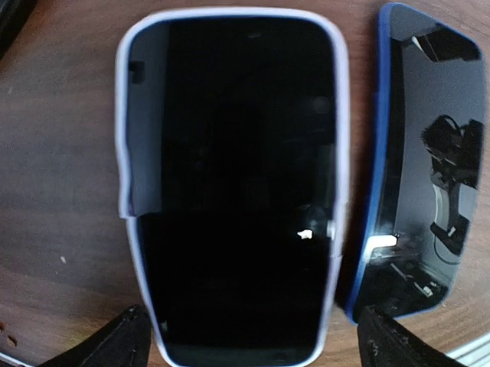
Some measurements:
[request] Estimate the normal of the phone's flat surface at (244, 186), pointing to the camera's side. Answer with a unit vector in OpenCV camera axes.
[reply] x=0.06, y=0.18, z=-0.98
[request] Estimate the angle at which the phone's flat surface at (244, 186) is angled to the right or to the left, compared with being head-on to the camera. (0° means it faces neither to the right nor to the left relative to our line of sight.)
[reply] Right by 3°.
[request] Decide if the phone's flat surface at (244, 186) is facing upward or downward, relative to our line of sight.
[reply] Down.
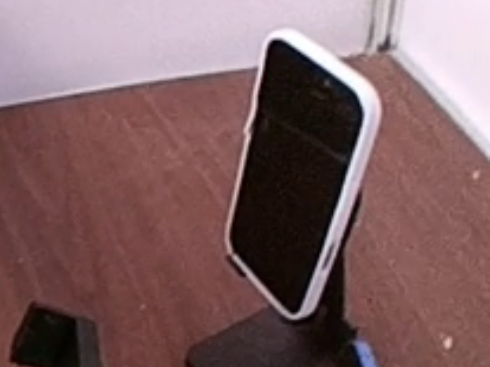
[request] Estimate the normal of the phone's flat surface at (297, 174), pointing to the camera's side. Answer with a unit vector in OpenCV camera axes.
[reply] x=-0.75, y=0.24, z=-0.62
